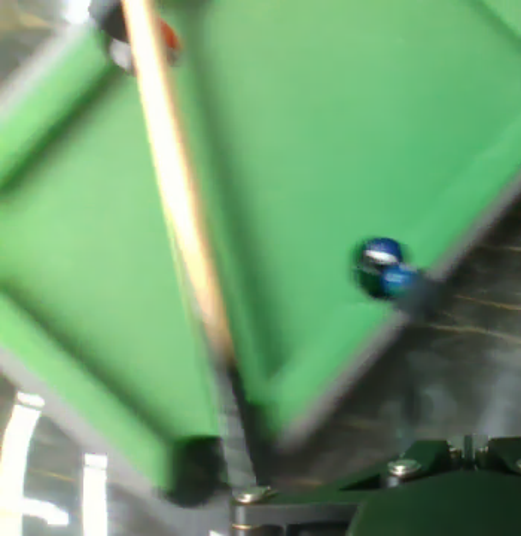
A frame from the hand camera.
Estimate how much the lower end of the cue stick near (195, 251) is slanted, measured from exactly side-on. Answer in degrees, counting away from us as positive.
-4
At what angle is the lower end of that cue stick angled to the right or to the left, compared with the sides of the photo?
right by 14°
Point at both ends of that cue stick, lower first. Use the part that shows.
(251, 485) and (133, 0)
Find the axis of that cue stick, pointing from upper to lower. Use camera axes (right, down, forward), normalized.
x=0.22, y=0.97, z=-0.03
